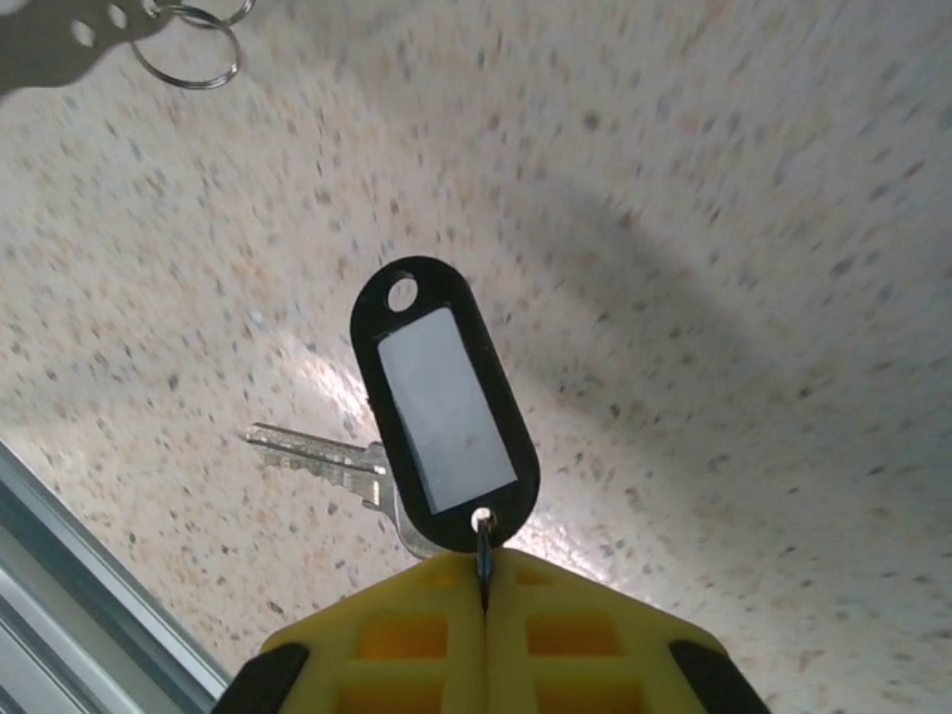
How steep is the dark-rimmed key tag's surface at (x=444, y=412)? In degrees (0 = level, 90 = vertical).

12 degrees

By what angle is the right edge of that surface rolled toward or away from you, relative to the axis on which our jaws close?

toward by 13 degrees

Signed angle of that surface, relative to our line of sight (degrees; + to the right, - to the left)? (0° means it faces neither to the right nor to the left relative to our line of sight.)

-17

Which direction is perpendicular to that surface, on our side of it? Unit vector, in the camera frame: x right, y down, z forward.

x=-0.24, y=-0.12, z=-0.96

